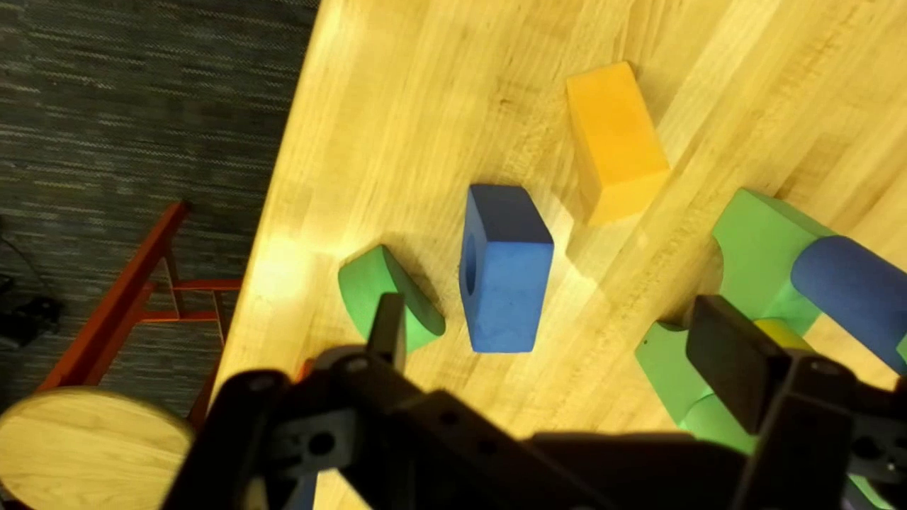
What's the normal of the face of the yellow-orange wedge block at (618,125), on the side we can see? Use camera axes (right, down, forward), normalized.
(-0.15, -0.27, -0.95)
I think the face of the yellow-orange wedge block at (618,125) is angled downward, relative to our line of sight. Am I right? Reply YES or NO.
NO
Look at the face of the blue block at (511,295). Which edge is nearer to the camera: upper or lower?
Upper.
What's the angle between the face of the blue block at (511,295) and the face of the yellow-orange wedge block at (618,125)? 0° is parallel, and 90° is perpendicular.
48°.
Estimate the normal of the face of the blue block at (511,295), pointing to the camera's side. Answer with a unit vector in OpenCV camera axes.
(0.06, 0.52, -0.85)
